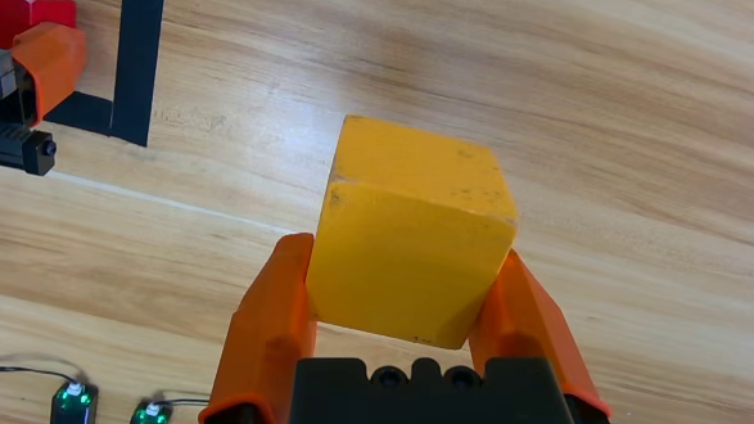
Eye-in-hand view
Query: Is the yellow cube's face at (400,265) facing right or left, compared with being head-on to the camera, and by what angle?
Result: 0°
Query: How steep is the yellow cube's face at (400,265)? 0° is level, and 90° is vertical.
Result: 8°
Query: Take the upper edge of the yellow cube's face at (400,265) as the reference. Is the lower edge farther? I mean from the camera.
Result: Yes
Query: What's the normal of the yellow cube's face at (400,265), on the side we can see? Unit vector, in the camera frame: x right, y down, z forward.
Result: [-0.04, 0.49, -0.87]
